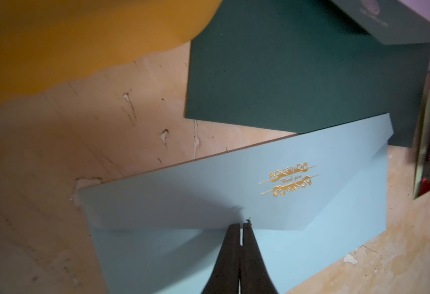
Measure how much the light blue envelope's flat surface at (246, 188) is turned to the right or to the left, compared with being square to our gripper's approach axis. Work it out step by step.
Normal (right, down, forward): (0.23, 0.16, -0.96)
Fingers: (0.12, -0.48, 0.87)
Result: To the right by 22°.

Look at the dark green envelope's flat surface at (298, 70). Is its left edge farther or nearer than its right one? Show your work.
Normal (right, down, forward): (0.23, 0.15, -0.96)
Result: Nearer.

